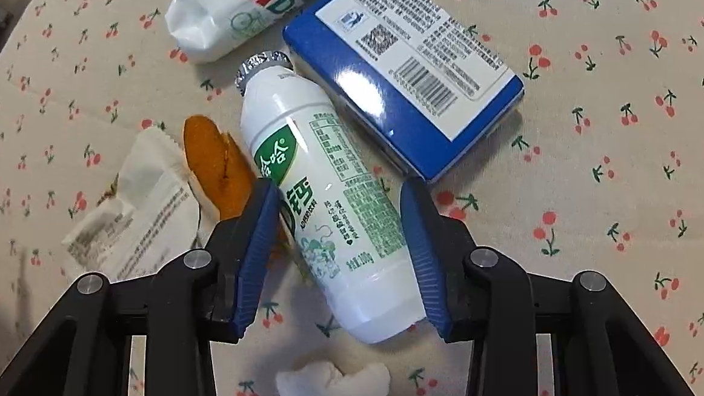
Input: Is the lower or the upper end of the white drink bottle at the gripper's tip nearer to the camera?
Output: Lower.
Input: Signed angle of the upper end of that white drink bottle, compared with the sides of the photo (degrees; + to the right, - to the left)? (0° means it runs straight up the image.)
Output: -27
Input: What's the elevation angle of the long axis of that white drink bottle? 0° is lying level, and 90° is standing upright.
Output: 3°.
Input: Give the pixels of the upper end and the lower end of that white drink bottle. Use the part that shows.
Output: (258,54) and (401,332)
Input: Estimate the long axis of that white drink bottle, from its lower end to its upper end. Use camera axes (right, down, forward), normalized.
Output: (-0.46, -0.86, 0.23)
